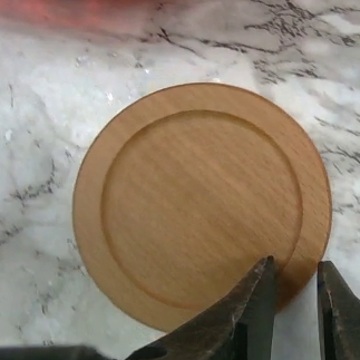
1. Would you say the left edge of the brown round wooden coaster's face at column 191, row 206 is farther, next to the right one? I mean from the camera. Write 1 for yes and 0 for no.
1
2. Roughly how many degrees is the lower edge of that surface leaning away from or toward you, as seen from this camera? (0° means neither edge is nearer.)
toward by 1°
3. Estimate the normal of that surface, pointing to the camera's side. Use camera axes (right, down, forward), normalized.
x=-0.19, y=-0.07, z=-0.98
